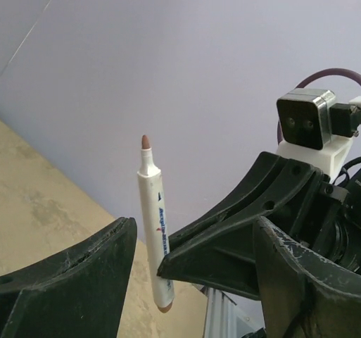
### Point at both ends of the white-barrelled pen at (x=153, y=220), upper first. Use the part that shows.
(x=146, y=135) and (x=162, y=312)

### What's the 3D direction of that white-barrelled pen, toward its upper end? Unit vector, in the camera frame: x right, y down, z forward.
x=-0.05, y=-0.95, z=-0.32

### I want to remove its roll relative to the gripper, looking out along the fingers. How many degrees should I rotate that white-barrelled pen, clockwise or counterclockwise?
turn it CW by 2 degrees

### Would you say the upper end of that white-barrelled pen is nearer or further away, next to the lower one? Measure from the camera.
nearer

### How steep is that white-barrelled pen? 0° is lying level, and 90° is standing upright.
47 degrees

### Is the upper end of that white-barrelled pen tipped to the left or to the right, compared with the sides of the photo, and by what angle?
left by 5 degrees

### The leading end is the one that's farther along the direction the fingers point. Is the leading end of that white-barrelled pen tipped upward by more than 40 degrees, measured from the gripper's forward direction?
yes

